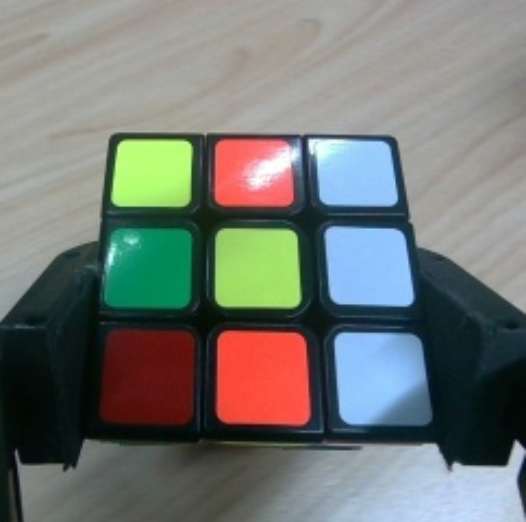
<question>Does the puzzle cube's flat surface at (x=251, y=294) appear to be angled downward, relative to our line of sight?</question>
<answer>no</answer>
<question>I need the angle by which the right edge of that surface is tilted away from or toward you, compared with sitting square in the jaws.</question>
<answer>1 deg toward</answer>
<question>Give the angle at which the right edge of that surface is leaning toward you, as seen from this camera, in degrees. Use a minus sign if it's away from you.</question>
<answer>-4</answer>
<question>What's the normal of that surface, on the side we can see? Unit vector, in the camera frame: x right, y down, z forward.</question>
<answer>[0.09, -0.37, -0.92]</answer>
